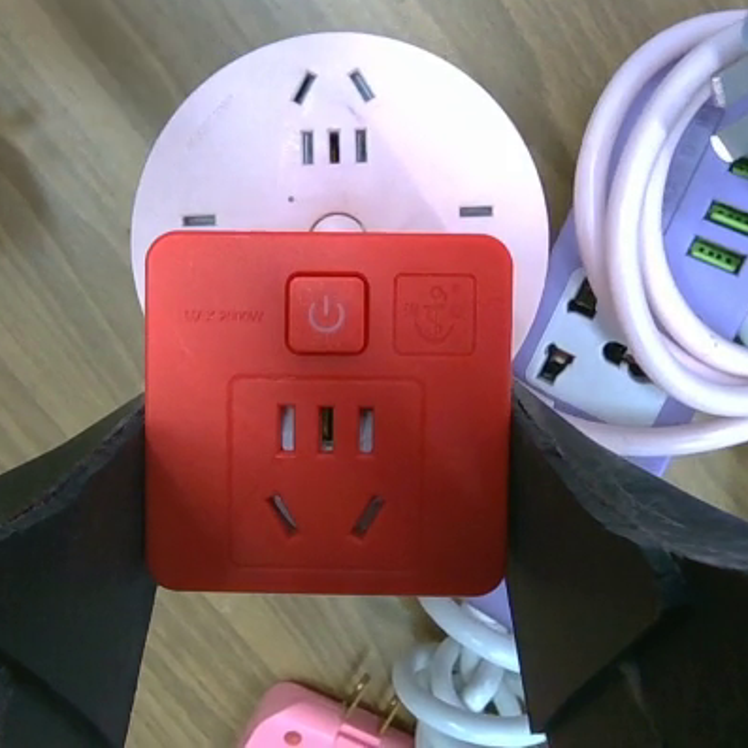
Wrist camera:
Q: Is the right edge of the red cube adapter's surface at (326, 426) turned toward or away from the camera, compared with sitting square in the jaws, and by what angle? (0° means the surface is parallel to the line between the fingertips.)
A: 0°.
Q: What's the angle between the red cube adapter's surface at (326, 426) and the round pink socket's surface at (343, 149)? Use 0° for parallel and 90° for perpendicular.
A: 2°.
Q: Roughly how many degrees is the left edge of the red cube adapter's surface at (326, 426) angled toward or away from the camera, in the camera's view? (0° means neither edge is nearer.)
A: 3° away.
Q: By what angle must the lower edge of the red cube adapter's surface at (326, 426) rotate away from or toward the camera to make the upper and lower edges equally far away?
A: Turn it 13° toward the camera.
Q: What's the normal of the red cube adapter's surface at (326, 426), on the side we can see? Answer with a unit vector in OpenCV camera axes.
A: x=0.01, y=0.15, z=-0.99
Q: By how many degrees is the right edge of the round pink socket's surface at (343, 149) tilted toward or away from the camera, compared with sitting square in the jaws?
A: 2° toward.
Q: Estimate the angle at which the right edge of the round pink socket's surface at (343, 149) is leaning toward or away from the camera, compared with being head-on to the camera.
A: 4° toward.
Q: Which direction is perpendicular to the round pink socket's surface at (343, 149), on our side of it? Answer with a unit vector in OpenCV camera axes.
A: x=-0.02, y=0.15, z=-0.99
